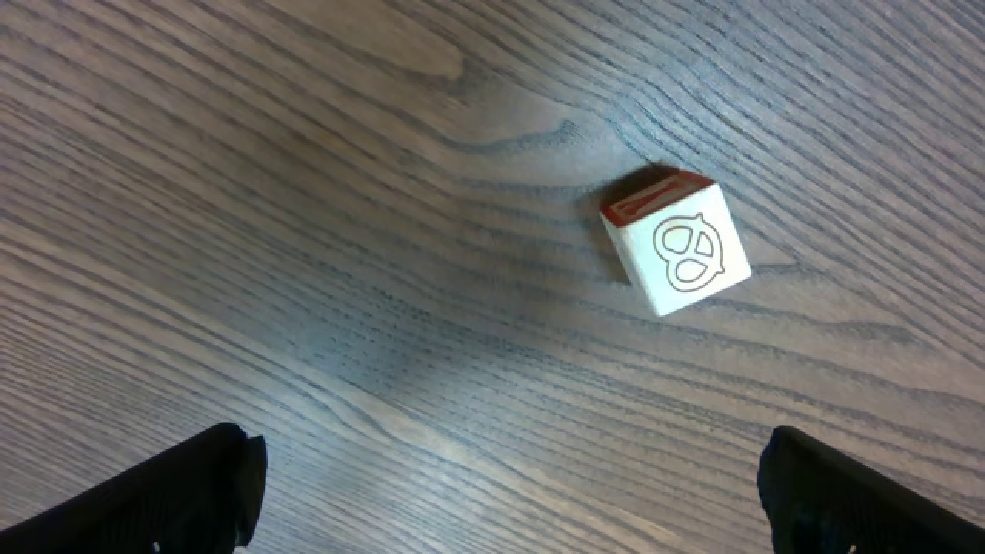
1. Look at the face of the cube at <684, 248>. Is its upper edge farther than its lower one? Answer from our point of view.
no
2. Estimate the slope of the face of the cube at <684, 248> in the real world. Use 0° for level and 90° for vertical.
0 deg
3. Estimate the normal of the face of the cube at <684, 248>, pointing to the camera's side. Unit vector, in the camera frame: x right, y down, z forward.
x=-0.01, y=0.30, z=-0.95
